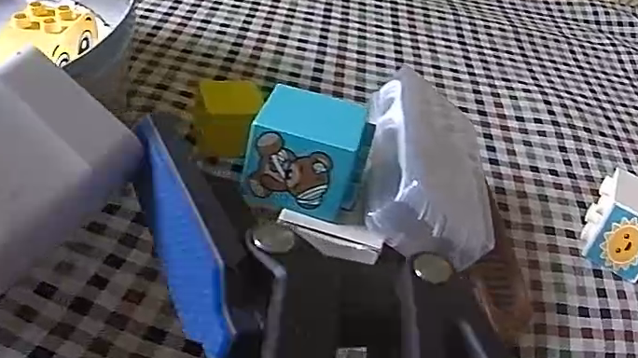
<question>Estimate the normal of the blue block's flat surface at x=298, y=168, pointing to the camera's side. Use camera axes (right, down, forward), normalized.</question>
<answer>(-0.22, 0.54, -0.81)</answer>
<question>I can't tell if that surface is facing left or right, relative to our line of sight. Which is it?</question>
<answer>Left.</answer>
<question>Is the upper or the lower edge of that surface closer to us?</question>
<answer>Upper.</answer>
